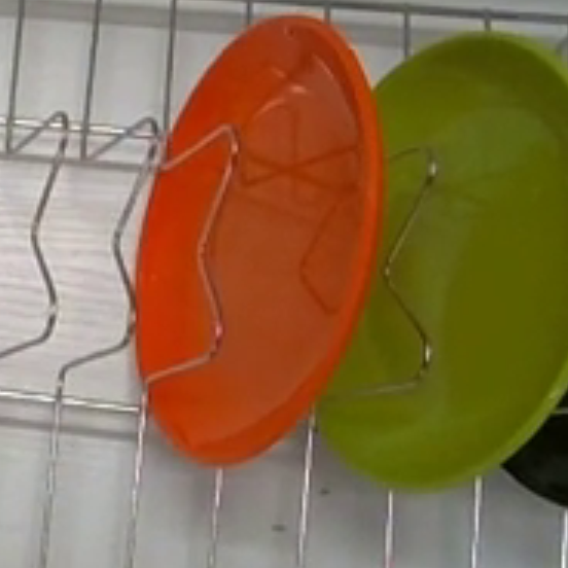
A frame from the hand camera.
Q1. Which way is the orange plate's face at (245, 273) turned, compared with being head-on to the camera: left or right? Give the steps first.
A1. Normal (right, down, forward): (-0.81, -0.23, -0.53)
Result: Left.

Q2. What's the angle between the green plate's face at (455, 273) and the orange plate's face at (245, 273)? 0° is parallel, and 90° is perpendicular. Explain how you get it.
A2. Normal (right, down, forward): (-0.76, -0.22, -0.61)
Other normal: (-0.81, -0.23, -0.53)
Result: 6 degrees.

